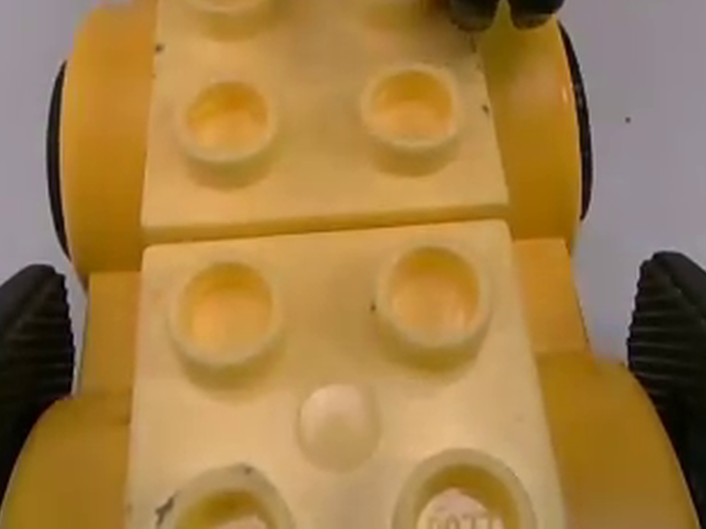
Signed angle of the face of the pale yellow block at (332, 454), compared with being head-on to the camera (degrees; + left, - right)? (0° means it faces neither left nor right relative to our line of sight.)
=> 0
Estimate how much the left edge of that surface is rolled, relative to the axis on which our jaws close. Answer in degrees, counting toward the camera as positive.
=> 2
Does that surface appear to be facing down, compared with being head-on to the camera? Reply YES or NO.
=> NO
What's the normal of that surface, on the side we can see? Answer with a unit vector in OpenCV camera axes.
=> (0.02, -0.39, -0.92)
